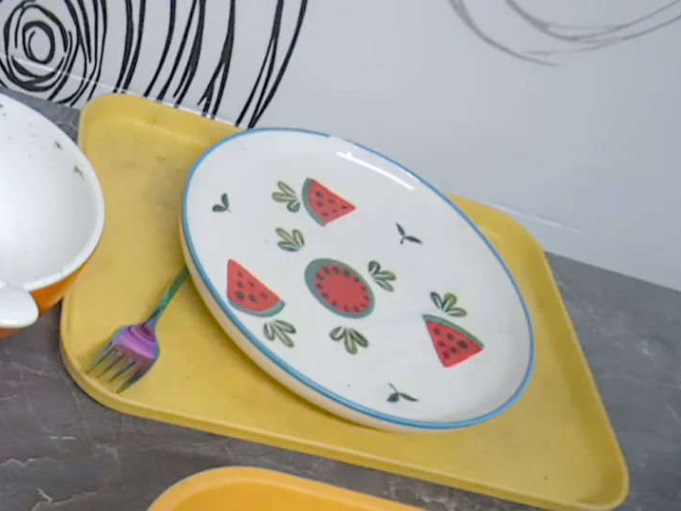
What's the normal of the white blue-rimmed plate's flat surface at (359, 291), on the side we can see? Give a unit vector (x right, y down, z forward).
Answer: x=0.49, y=-0.72, z=-0.49
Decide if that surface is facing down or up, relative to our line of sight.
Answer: Up
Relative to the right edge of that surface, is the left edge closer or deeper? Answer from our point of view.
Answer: Closer
